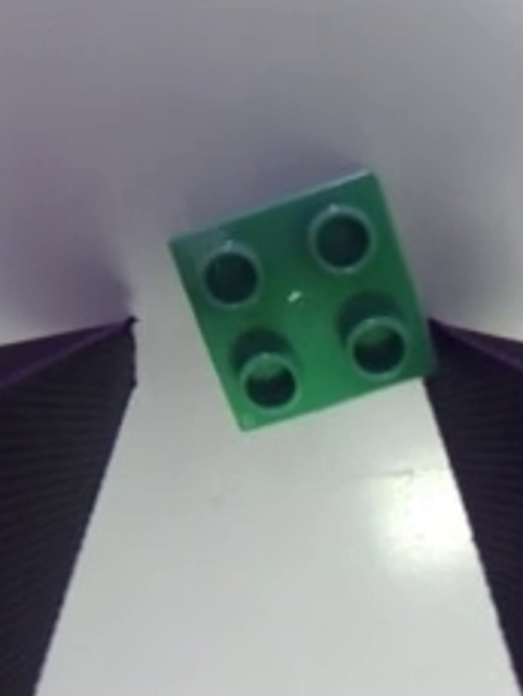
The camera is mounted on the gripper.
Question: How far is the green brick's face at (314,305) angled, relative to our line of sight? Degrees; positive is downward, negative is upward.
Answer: 12

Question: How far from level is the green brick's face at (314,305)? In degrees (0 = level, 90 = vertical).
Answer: 1 deg

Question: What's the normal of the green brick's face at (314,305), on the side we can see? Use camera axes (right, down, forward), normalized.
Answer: x=-0.07, y=0.27, z=-0.96

